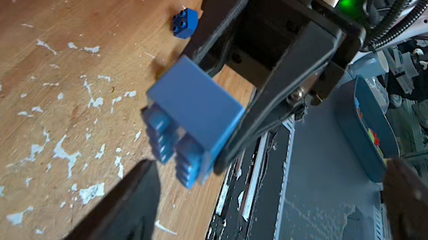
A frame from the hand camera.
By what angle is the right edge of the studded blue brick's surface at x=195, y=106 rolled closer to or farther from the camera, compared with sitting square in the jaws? Farther by 9 deg
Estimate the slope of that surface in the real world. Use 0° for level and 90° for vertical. 44 deg
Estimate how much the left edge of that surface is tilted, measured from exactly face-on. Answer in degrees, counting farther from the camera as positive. 3
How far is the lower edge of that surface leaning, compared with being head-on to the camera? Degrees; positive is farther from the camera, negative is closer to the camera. -11
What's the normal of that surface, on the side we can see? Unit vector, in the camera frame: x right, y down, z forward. (0.00, -0.15, -0.99)
